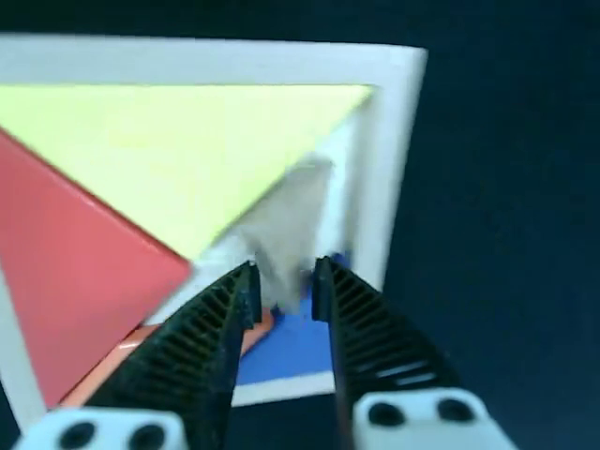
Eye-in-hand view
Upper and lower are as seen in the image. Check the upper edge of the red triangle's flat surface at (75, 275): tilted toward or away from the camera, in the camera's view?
toward

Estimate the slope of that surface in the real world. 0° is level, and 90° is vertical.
1 deg

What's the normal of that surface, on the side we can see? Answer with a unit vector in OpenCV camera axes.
(0.27, 0.44, -0.85)

